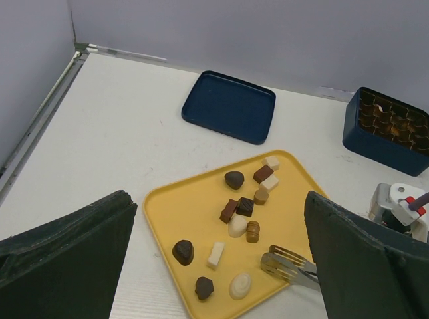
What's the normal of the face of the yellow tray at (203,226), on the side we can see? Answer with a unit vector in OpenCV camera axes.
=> x=0.18, y=-0.63, z=-0.76
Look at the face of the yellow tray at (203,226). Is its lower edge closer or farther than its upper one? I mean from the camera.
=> closer
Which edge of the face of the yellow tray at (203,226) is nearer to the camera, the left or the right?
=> left
